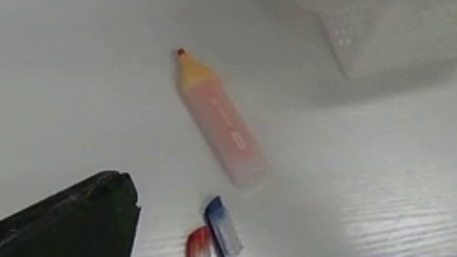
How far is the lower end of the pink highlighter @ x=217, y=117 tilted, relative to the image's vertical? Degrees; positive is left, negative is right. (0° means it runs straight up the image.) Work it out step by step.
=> Ends: lower x=255, y=182; upper x=178, y=50
Result: -30
